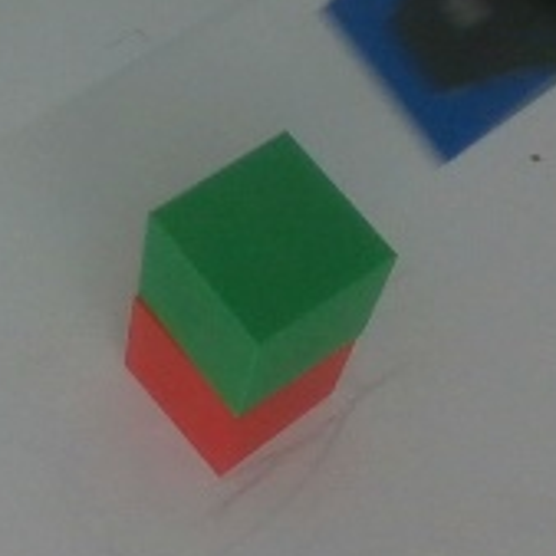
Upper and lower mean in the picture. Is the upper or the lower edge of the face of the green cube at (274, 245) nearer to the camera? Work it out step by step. Normal (right, down, forward): (0.13, -0.46, -0.88)
Result: the lower edge
